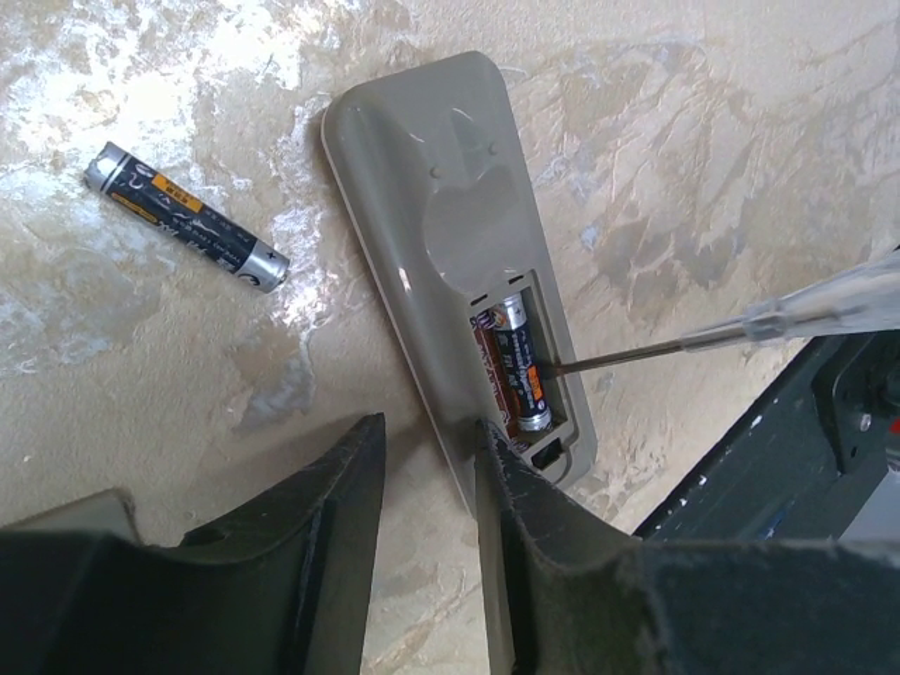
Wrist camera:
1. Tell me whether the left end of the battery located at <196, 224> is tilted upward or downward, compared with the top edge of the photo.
upward
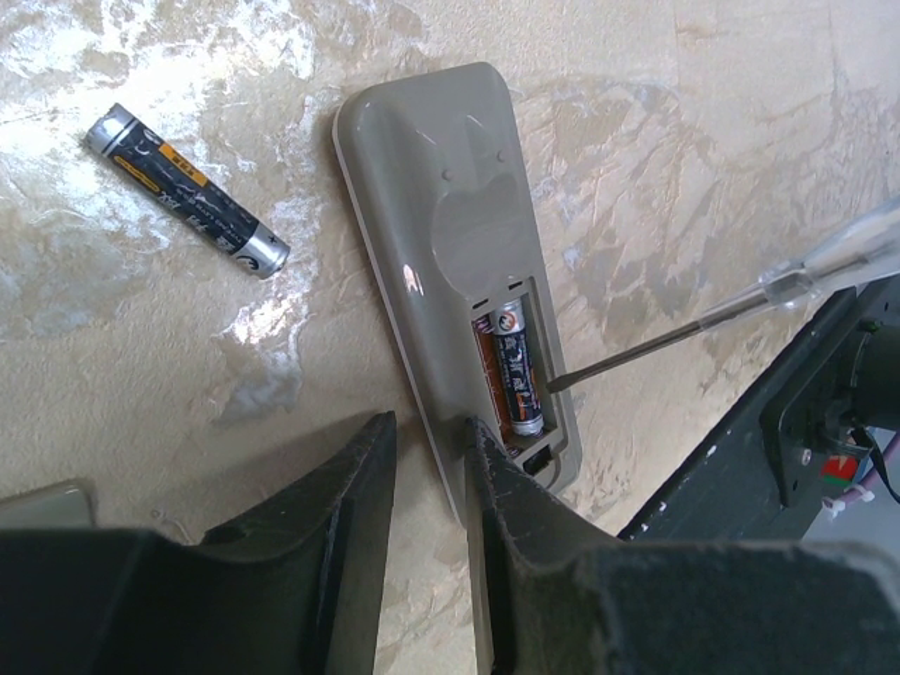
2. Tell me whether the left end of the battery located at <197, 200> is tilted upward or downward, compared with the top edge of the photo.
upward
